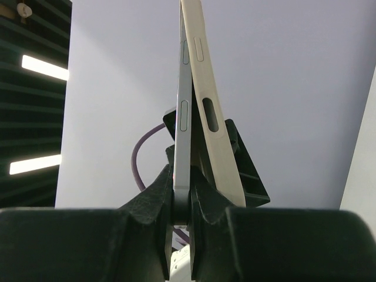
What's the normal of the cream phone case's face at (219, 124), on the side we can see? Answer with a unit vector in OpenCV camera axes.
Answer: (0.21, -0.33, -0.92)
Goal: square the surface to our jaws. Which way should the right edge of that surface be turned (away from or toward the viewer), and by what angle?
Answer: turn it toward the viewer by 11°
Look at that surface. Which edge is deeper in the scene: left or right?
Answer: the right edge
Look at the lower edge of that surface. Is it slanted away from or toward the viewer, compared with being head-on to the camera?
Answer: toward the viewer
